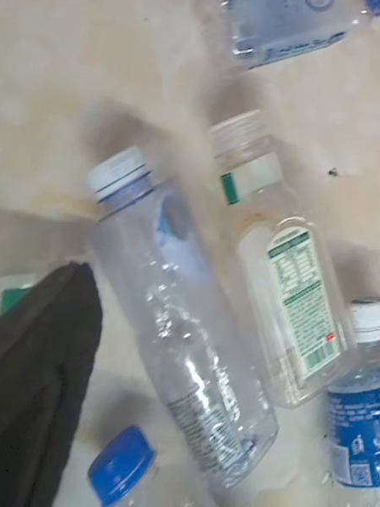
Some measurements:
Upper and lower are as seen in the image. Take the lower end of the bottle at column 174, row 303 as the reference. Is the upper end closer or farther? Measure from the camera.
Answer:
closer
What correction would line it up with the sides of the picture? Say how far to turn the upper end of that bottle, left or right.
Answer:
turn it 26 degrees right
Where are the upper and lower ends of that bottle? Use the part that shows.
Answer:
column 105, row 160 and column 253, row 467
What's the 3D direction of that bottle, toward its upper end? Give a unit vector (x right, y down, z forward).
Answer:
x=-0.51, y=-0.85, z=-0.10
